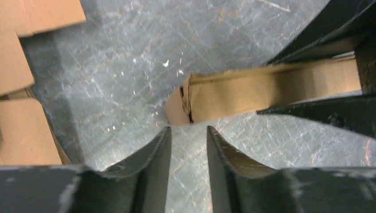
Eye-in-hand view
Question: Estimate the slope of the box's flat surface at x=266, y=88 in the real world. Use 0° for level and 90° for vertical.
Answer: 10 deg

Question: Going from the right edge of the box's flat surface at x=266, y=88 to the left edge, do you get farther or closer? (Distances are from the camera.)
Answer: closer

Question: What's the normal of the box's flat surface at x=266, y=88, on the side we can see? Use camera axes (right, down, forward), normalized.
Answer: x=0.22, y=0.02, z=-0.98

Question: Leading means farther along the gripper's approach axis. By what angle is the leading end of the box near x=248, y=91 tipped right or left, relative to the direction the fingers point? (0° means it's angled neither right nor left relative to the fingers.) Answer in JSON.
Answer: {"direction": "right", "degrees": 74}

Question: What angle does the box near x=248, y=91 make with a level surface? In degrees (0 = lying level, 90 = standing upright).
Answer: 0 deg

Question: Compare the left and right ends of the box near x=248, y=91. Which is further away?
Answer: the right end

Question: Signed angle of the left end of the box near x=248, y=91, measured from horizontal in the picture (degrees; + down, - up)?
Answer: 11

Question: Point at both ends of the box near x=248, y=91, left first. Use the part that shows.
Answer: x=164, y=108 and x=357, y=70

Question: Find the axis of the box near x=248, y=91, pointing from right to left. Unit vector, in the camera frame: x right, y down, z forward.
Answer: x=-0.96, y=0.19, z=-0.20

